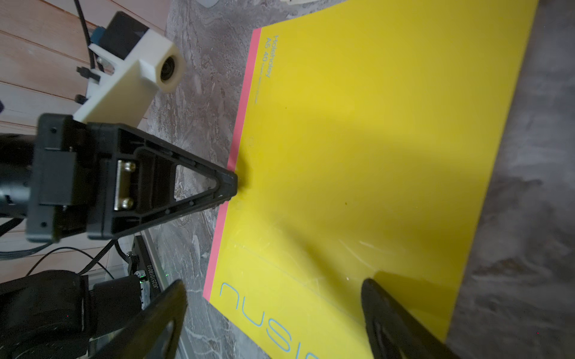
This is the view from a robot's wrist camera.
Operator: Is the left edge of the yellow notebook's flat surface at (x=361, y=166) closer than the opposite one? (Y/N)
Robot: N
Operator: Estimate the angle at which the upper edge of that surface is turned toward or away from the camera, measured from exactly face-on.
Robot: away by 6 degrees
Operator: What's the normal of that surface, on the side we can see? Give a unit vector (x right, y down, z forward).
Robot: x=-0.63, y=-0.06, z=-0.78
